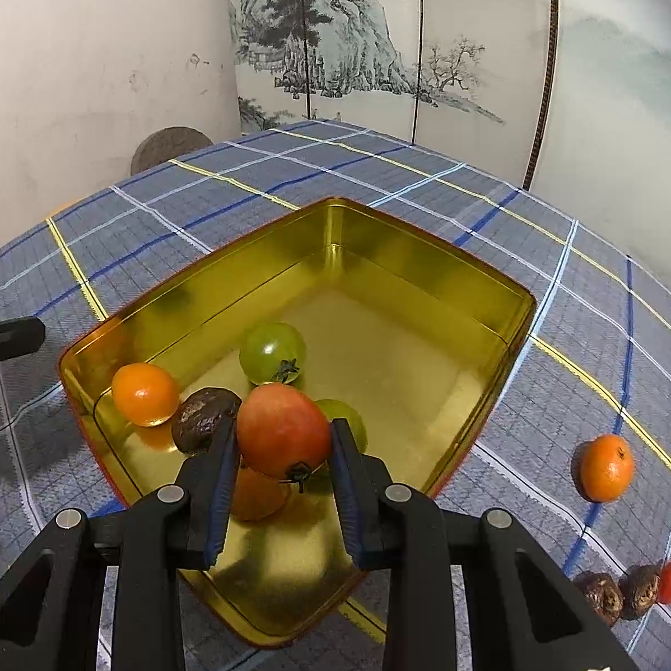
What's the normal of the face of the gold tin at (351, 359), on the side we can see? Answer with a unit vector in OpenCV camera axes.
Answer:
x=0.07, y=-0.65, z=-0.75
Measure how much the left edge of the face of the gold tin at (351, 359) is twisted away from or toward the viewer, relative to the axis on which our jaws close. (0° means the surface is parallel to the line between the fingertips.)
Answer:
3° away.
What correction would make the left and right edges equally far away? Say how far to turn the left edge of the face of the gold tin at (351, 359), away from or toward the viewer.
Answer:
Turn it 8° away from the viewer.
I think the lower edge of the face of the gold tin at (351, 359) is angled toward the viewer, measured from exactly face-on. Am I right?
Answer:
Yes.
